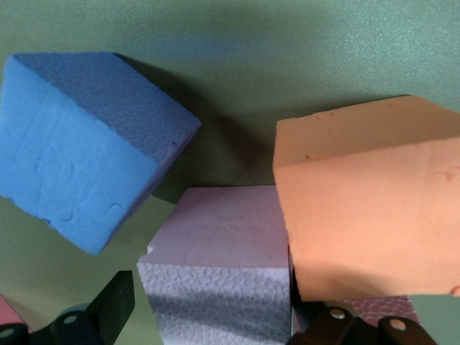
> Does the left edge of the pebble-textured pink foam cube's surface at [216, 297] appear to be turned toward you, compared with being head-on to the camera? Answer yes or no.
no
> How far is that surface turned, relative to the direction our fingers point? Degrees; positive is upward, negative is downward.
-17
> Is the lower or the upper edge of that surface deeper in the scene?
lower
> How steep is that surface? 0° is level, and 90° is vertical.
1°
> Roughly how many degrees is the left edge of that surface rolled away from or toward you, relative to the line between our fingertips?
12° away
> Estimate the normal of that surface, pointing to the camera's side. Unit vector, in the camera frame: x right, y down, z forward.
x=-0.20, y=0.39, z=-0.90
